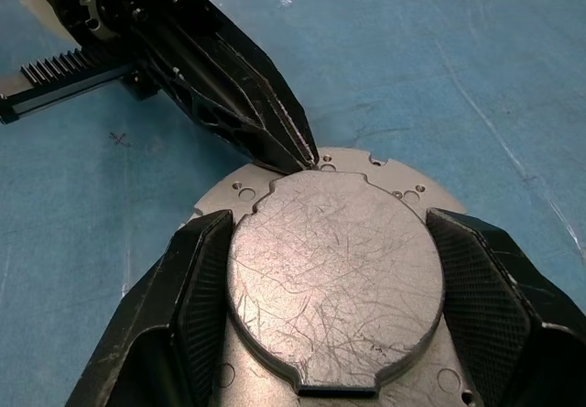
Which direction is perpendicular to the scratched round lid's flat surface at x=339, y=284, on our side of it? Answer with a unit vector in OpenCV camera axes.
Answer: [0.00, -0.65, -0.76]
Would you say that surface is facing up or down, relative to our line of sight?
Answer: up
